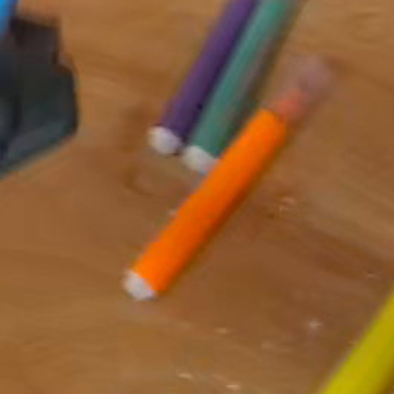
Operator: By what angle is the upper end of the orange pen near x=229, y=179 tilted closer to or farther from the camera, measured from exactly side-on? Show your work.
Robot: Ends: upper x=326, y=61; lower x=133, y=297
Axis, lower to upper (right, down, forward): (0.64, -0.72, 0.26)
Result: Farther by 17°.
